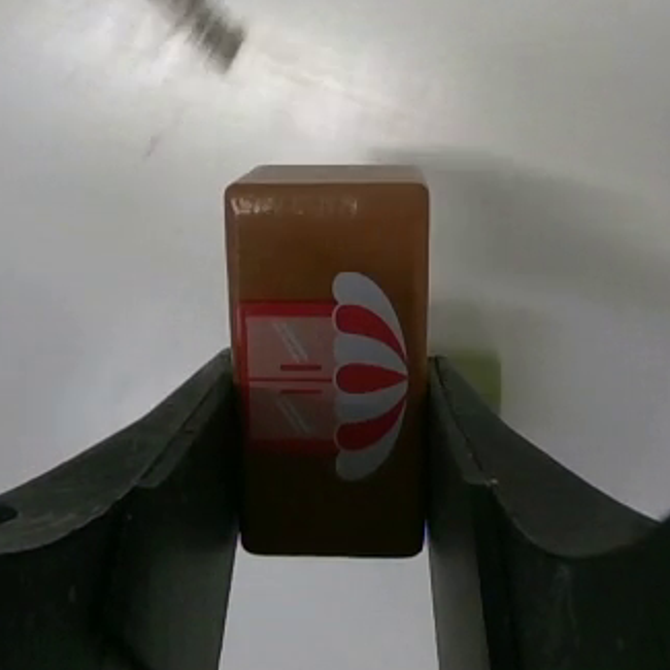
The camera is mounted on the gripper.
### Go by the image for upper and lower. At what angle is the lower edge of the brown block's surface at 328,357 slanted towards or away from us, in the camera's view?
Away from us by 18 degrees

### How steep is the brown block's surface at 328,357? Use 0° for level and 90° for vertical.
7 degrees

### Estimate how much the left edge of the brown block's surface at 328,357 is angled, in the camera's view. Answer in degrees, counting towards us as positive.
-4

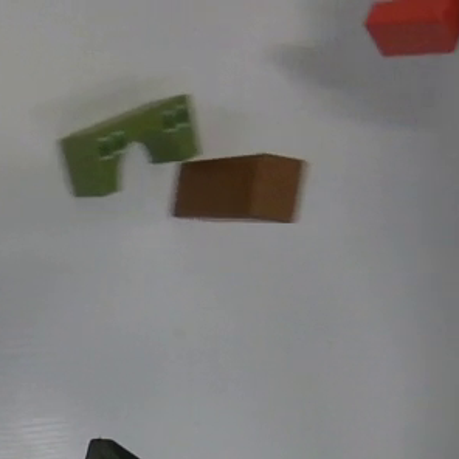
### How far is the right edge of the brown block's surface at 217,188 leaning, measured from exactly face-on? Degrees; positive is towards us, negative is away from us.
48

